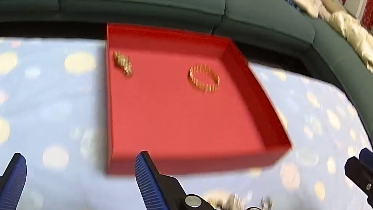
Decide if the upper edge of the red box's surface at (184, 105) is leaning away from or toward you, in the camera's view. Away.
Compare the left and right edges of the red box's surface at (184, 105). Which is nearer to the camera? Left.
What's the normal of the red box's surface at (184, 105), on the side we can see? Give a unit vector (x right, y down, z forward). [0.33, -0.66, -0.67]
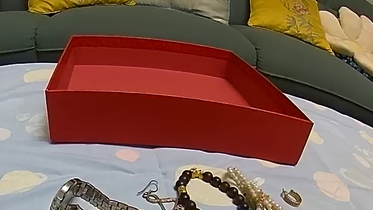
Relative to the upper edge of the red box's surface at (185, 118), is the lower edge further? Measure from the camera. Yes.
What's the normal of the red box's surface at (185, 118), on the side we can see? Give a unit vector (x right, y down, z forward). [0.19, 0.43, -0.88]
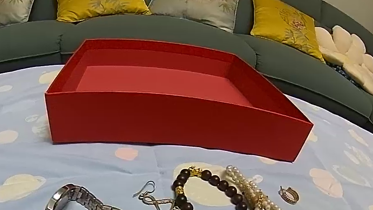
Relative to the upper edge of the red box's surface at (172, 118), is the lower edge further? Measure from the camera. Yes.
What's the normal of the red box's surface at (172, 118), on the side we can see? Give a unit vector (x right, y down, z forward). [0.16, 0.45, -0.88]
